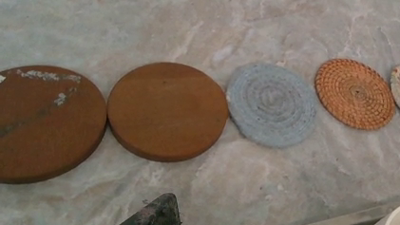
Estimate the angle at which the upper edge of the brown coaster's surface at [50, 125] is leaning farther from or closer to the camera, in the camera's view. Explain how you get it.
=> Normal (right, down, forward): (0.13, -0.54, -0.83)
Result: farther from the camera by 32°
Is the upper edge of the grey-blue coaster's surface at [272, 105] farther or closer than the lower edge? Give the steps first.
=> Normal (right, down, forward): (0.13, -0.55, -0.83)
Result: farther
